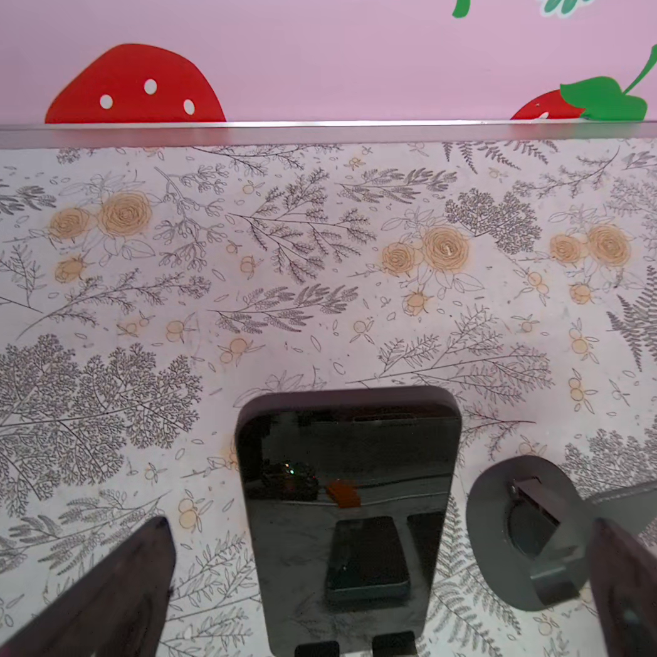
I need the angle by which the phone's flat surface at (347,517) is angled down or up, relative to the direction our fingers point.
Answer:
Down by 4°
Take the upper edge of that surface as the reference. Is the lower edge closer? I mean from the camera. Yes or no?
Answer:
No
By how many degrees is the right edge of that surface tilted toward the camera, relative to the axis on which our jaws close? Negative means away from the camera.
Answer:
-7
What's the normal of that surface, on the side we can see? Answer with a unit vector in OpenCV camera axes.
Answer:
[0.02, 0.56, -0.83]
